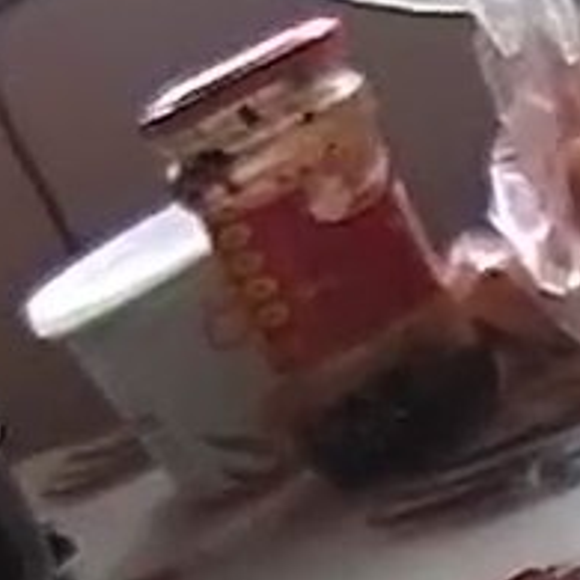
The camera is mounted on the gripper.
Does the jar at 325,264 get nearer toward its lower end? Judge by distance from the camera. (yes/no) no
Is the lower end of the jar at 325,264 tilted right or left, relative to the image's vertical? right
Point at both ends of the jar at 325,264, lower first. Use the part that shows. 429,472 and 224,57
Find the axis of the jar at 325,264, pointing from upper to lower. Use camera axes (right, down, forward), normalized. x=0.46, y=0.87, z=0.18
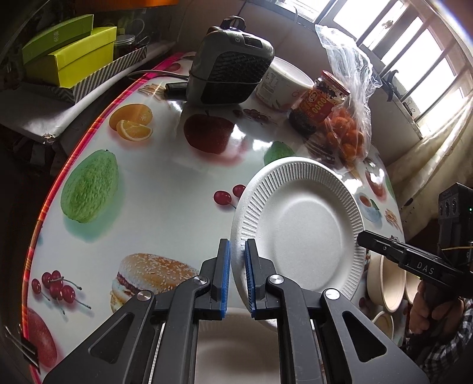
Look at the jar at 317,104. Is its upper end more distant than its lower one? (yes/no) no
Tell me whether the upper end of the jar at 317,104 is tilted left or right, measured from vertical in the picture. right
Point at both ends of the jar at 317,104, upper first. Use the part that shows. 338,79 and 296,130
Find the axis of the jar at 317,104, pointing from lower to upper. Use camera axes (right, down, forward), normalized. x=0.36, y=-0.47, z=-0.81
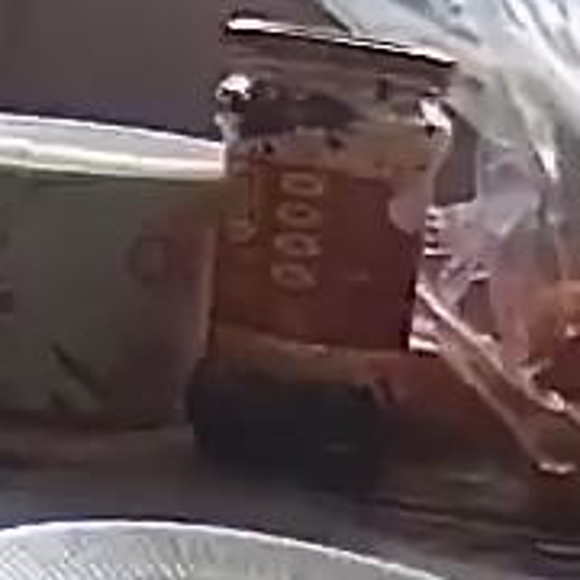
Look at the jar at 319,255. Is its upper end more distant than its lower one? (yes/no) no
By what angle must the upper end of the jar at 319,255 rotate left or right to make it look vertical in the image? turn it 6 deg left
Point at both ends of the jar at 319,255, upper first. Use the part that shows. 340,29 and 294,482
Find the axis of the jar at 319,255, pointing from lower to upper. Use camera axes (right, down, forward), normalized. x=0.12, y=-0.98, z=-0.18
